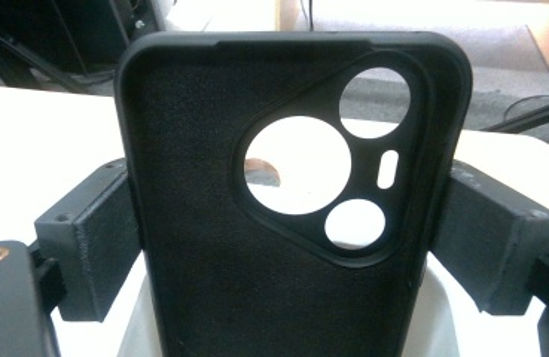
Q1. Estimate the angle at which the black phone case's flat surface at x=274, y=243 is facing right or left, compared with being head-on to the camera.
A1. right by 2°

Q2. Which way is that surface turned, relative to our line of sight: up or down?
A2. down

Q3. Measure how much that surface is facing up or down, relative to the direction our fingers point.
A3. down by 1°

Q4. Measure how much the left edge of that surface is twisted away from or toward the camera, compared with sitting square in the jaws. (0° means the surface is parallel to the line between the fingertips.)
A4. away from the camera by 1°

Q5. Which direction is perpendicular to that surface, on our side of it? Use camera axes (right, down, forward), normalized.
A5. (0.03, 0.33, -0.94)

